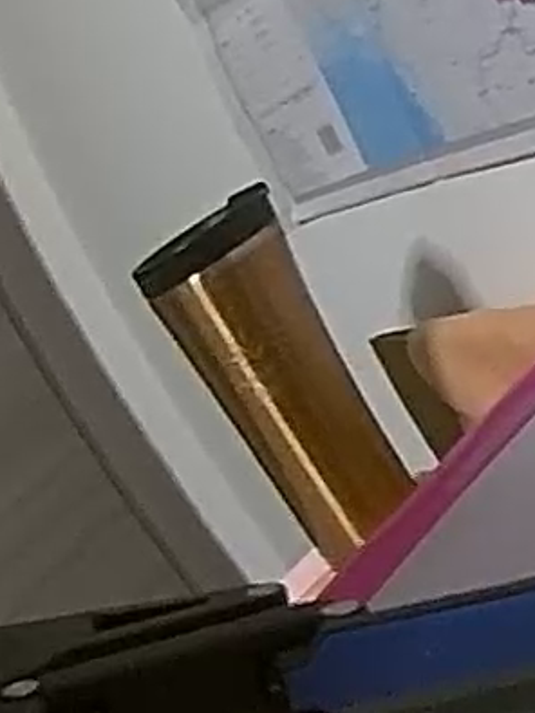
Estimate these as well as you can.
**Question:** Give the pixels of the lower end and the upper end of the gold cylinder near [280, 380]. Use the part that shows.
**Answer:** [373, 538] and [196, 216]

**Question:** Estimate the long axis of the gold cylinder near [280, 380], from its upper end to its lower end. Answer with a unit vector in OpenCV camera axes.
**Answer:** [0.48, 0.84, 0.26]

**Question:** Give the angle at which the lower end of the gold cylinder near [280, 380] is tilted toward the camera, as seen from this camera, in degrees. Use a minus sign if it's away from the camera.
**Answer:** -17

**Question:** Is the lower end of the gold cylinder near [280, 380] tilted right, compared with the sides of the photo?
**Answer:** Yes.

